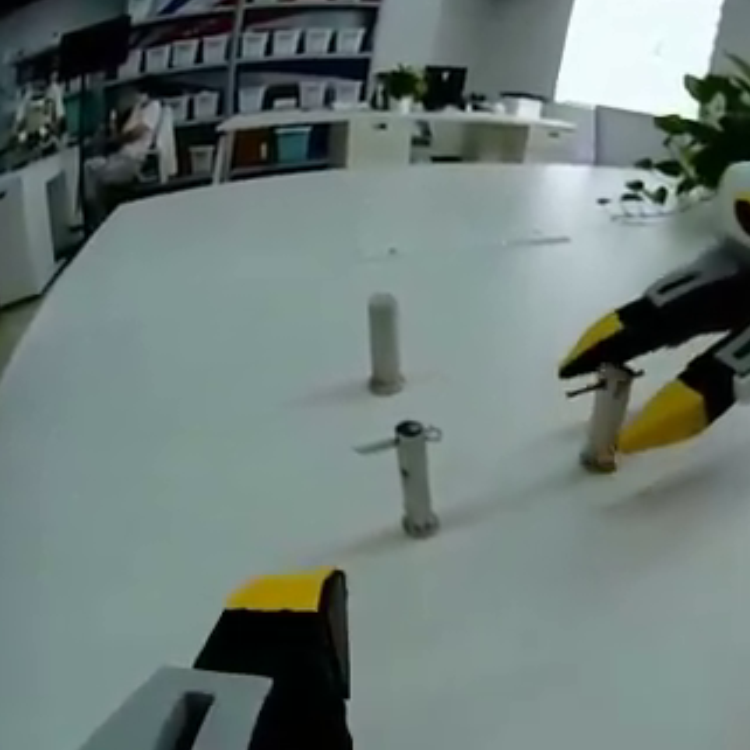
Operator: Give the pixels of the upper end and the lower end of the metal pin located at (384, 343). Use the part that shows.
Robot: (382, 293) and (386, 393)
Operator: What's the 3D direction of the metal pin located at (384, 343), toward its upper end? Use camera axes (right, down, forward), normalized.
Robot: [-0.06, -0.85, -0.53]
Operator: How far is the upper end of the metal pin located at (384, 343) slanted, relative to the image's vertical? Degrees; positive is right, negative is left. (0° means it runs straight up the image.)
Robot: -2
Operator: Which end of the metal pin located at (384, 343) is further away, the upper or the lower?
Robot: Lower
